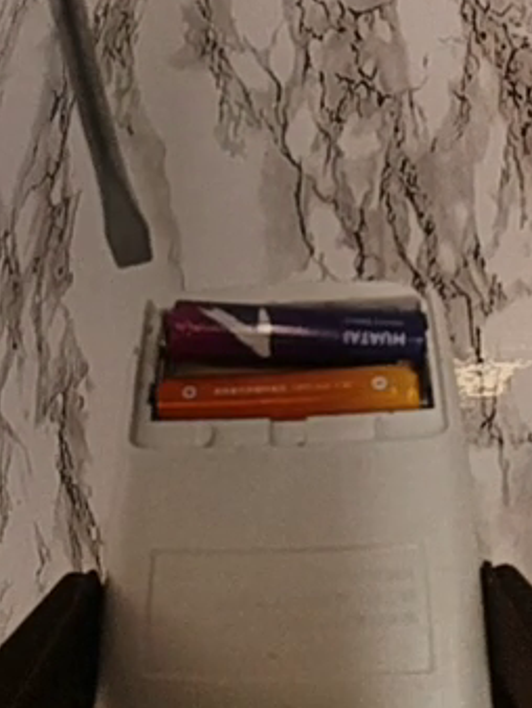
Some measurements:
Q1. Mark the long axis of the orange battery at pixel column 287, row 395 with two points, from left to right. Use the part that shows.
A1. column 155, row 400 and column 420, row 385

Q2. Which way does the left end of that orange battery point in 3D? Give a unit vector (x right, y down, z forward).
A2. (-0.99, 0.06, 0.11)

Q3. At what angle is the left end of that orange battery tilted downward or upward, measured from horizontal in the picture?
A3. 3 degrees down

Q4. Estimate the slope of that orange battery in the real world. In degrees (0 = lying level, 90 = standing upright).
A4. 27 degrees

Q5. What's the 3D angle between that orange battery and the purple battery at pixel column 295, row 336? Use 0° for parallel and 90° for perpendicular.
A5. 5 degrees

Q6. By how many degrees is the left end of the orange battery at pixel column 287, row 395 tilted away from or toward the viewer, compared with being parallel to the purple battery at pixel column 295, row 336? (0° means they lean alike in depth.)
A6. 3 degrees away

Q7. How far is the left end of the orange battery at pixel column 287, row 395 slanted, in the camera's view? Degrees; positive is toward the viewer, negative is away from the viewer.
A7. -5

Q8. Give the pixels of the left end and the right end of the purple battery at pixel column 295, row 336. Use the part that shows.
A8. column 164, row 333 and column 426, row 336

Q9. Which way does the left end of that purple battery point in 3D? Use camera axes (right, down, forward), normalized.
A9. (-1.00, -0.02, 0.07)

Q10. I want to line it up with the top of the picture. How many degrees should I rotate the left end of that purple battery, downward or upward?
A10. Turn it 1 degree down

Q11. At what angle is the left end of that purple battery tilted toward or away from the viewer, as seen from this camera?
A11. 2 degrees away

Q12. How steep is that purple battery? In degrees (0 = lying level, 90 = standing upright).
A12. 30 degrees

